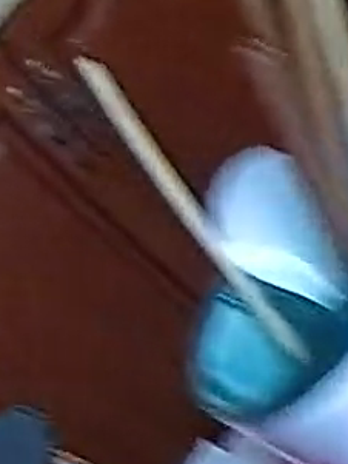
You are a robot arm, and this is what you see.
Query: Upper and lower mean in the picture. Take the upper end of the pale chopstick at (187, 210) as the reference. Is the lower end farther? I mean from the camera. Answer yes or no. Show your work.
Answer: Ends: lower (303, 360); upper (83, 54)
Axis, upper to lower (right, down, forward): [0.60, 0.77, -0.23]
Result: no
